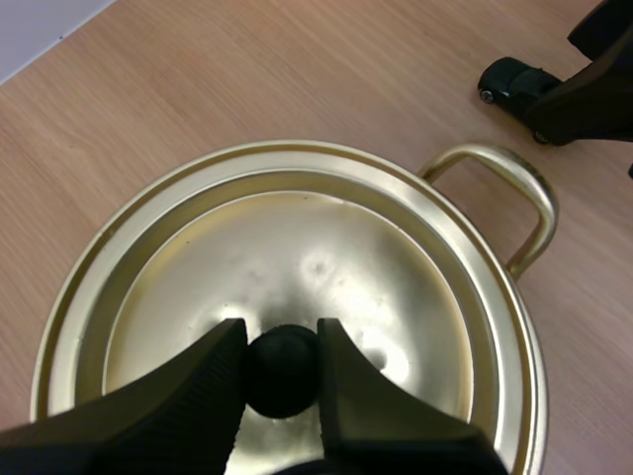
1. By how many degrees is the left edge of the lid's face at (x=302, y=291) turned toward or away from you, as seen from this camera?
Away by 4 degrees
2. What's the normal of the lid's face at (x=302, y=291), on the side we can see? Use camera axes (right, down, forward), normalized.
[-0.03, -0.16, -0.99]
